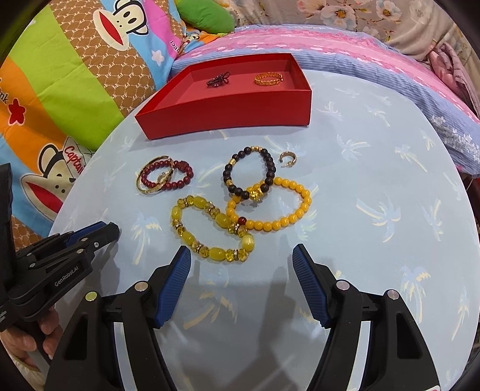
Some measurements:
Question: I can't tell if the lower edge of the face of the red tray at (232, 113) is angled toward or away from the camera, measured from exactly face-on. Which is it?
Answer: away

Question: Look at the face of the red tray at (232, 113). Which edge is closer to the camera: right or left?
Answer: right

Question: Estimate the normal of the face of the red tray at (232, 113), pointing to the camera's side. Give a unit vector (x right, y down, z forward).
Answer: (-0.10, 0.84, -0.53)

